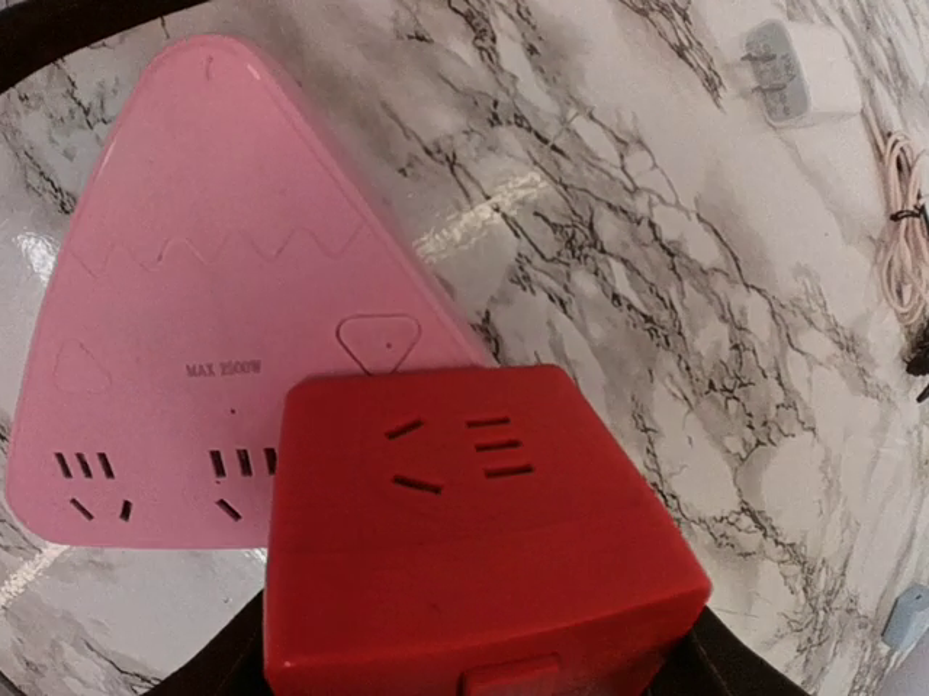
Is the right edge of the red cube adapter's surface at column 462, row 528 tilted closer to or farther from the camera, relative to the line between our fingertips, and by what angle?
3 degrees farther from the camera
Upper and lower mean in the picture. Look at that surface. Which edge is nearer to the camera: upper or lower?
the lower edge
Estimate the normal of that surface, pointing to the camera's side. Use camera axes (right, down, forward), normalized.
[0.05, -0.84, -0.54]
